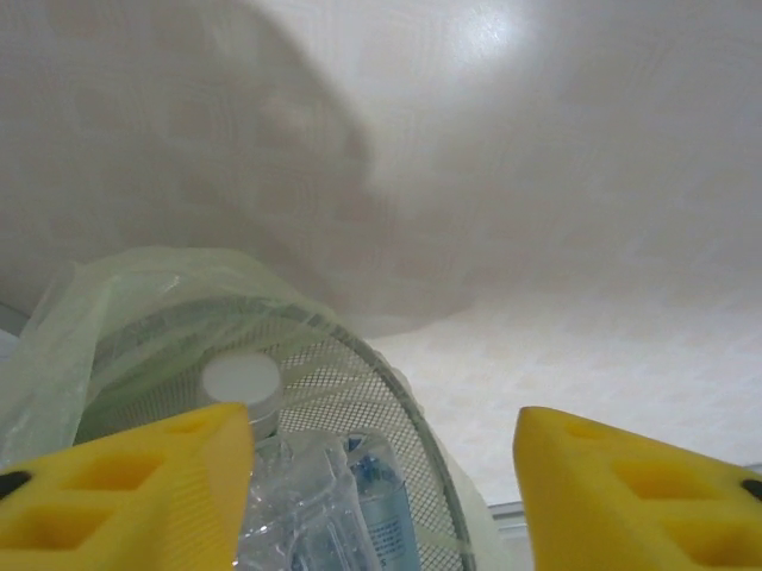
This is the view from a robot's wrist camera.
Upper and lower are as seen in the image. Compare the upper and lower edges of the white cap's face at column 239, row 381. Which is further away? The upper edge.
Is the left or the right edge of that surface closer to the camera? The left edge.
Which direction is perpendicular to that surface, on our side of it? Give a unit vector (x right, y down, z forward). (0.42, -0.64, -0.64)
